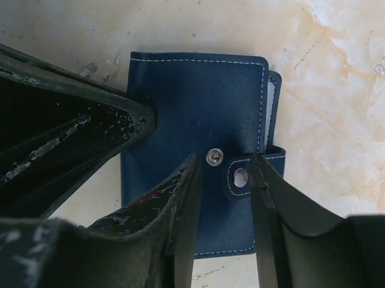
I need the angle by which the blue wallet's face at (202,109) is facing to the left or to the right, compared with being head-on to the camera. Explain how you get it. Normal (right, down, forward): [0.10, 0.30, -0.95]
Result: To the right by 7°.
